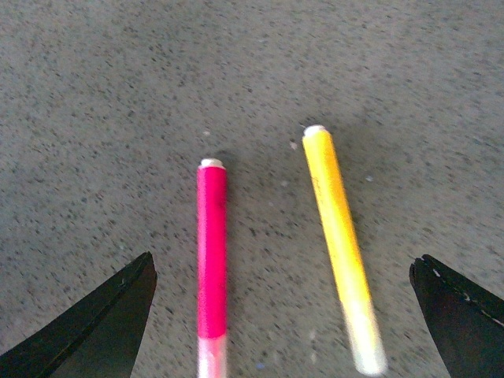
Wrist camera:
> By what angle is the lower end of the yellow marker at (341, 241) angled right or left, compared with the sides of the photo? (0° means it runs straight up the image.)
14 deg right
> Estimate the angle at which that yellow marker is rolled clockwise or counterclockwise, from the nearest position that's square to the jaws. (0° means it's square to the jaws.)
16 deg counterclockwise
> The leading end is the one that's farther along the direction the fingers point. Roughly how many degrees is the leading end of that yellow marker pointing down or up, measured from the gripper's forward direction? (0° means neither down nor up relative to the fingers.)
50 deg up
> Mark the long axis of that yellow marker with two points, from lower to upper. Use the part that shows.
(374, 375) and (313, 125)
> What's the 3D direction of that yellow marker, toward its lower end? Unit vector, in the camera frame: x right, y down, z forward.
x=0.20, y=0.96, z=-0.18
